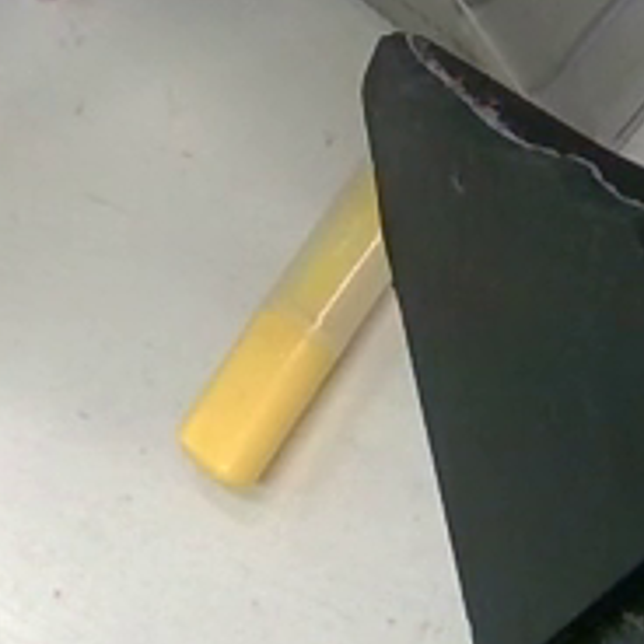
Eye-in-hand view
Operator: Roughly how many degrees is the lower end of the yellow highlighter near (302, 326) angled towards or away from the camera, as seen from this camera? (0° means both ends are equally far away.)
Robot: 3° towards
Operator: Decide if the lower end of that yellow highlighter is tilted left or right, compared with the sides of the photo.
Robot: left
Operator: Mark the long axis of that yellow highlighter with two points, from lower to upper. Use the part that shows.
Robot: (211, 475) and (389, 182)
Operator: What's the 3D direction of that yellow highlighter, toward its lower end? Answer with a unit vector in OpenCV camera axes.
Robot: [-0.53, 0.84, -0.06]
